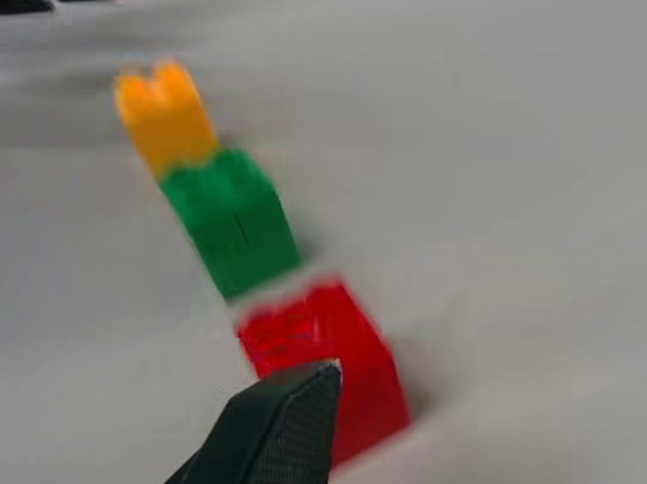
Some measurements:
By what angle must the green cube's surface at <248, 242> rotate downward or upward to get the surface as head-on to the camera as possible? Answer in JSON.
{"turn": "up", "degrees": 28}

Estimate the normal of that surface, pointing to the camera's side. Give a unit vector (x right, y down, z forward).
x=0.38, y=0.45, z=-0.81

